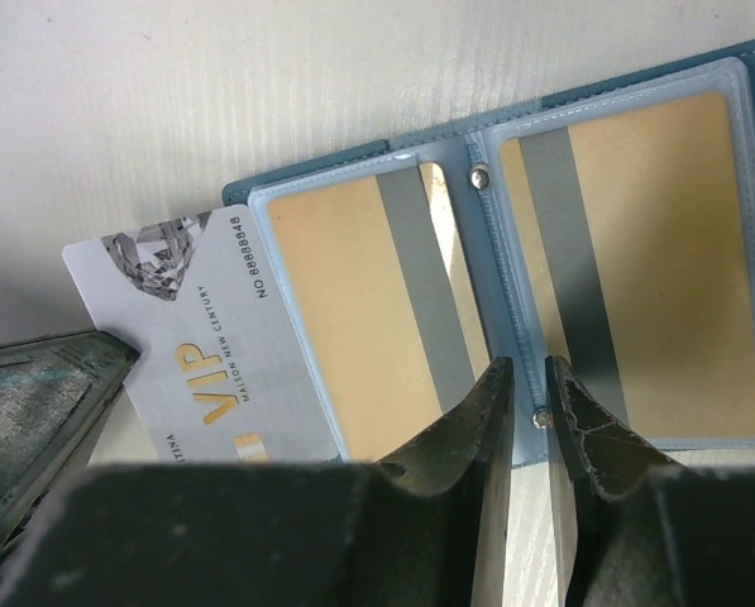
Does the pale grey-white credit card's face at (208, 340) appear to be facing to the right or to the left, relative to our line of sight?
Left.
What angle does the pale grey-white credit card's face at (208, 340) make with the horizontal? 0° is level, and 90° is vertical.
14°.
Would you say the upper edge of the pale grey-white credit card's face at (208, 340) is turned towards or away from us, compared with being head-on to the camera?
Towards.
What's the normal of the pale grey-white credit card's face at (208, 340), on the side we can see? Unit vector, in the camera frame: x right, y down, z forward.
[-0.26, 0.22, -0.94]
